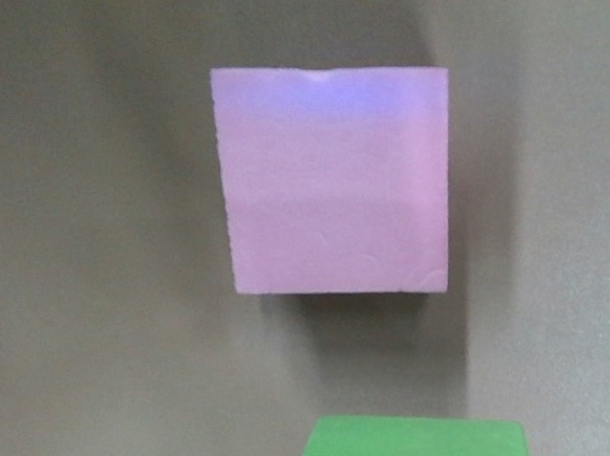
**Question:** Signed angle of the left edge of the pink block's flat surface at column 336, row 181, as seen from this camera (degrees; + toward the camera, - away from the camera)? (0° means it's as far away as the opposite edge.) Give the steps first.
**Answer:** Normal (right, down, forward): x=-0.23, y=0.12, z=-0.96
Result: -10

